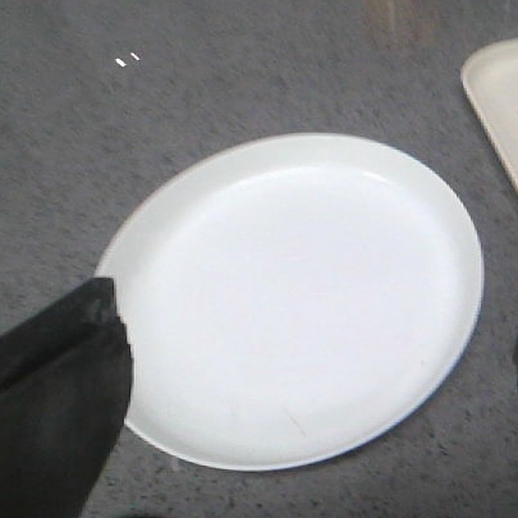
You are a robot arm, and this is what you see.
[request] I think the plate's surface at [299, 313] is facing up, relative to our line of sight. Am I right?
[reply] Yes
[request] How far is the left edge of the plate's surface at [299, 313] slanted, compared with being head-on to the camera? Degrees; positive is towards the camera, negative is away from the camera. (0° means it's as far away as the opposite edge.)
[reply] -13
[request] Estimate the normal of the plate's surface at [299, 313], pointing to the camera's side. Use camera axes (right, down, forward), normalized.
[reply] [-0.23, -0.59, -0.77]
